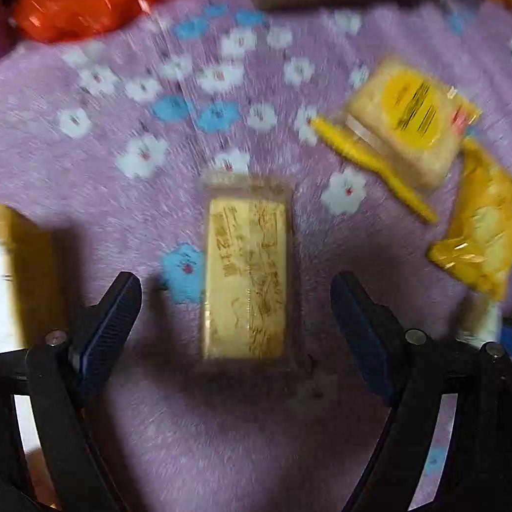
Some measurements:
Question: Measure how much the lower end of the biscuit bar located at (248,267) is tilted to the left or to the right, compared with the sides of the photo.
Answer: Left by 2°

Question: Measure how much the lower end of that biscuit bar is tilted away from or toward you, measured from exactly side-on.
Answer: Toward by 12°

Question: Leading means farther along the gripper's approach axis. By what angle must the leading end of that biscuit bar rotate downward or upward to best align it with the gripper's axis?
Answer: Turn it down by 51°

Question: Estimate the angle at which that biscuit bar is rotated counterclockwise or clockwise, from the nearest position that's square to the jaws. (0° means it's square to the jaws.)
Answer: CW by 4°

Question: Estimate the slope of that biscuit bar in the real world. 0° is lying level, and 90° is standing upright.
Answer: 6°

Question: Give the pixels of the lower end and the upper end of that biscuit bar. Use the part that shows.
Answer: (243,362) and (251,171)

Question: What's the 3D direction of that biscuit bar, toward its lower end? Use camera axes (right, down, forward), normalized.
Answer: x=-0.03, y=0.97, z=-0.22

